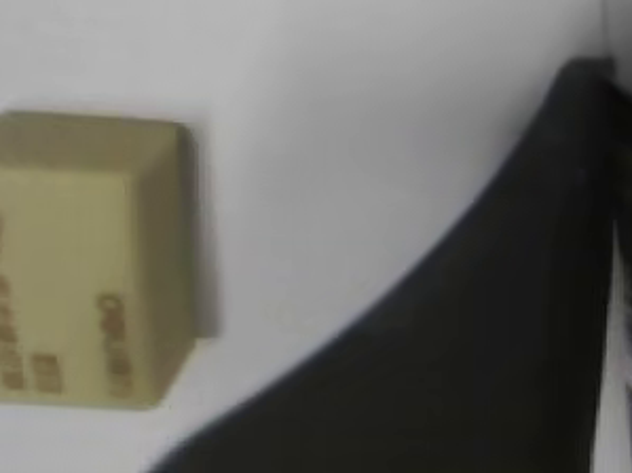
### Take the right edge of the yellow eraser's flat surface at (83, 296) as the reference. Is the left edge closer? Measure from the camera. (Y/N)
N

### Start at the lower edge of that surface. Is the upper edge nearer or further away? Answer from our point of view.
Nearer

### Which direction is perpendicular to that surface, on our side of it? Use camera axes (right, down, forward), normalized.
(-0.29, 0.59, -0.76)

